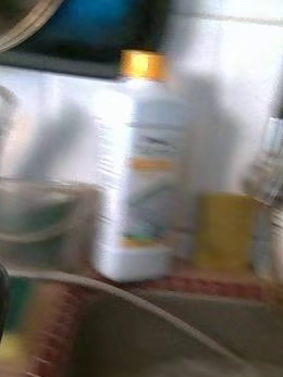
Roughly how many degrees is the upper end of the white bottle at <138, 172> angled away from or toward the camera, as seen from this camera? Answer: 4 degrees toward
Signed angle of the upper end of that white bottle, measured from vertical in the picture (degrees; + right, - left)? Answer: 2
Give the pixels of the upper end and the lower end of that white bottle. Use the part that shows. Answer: <142, 51> and <134, 282>
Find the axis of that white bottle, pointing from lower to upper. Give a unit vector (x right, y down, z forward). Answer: [0.03, -1.00, -0.09]
